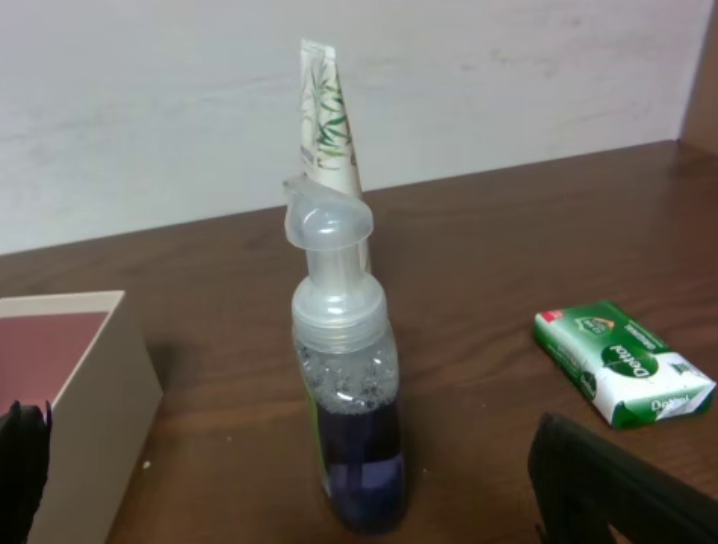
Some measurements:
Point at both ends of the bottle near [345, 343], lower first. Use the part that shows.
[375, 532] and [318, 173]

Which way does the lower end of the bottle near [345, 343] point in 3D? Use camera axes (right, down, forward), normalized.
x=0.13, y=0.94, z=0.32

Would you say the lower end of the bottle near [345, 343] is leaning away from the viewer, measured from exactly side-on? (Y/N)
Y

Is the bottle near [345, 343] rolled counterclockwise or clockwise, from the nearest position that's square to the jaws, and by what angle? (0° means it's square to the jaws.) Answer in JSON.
{"direction": "CCW", "degrees": 10}

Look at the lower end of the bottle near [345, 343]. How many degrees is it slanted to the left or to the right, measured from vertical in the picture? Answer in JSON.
{"direction": "right", "degrees": 9}

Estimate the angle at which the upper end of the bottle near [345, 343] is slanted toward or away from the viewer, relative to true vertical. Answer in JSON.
{"direction": "away", "degrees": 13}

